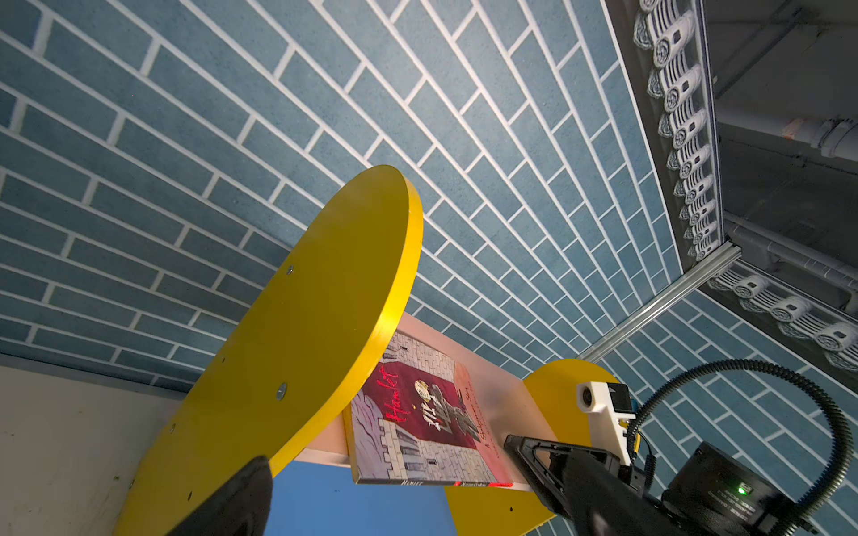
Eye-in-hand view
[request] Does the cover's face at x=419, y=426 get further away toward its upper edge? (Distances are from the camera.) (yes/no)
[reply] yes
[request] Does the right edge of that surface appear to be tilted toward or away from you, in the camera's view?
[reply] away
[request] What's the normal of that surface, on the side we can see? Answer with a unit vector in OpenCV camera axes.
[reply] x=0.71, y=-0.64, z=-0.28
